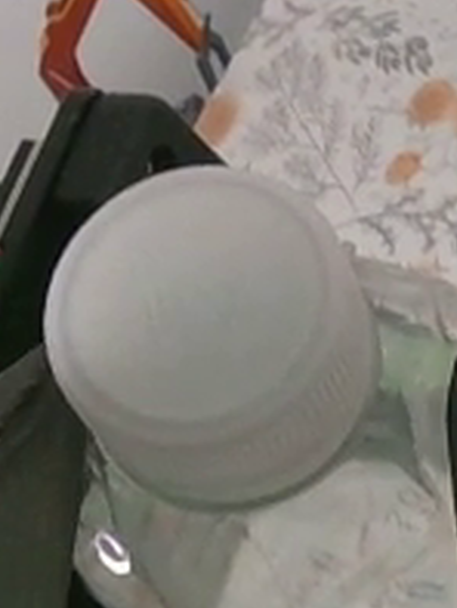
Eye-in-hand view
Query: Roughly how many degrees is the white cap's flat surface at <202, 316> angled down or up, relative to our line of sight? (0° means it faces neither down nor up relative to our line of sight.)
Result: up by 24 degrees
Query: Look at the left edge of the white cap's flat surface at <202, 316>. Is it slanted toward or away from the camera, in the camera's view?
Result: away
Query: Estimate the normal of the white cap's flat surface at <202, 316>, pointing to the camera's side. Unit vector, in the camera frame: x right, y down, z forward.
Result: (-0.27, -0.40, -0.88)
